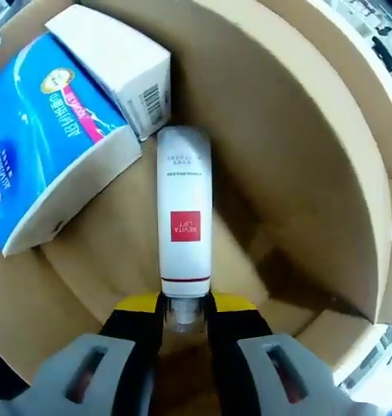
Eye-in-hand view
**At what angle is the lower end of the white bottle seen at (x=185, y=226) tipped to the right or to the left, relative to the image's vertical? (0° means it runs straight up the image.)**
0°.

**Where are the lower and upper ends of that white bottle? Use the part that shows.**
(x=184, y=325) and (x=184, y=126)

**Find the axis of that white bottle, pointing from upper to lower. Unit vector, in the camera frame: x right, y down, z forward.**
[0.00, 1.00, 0.04]

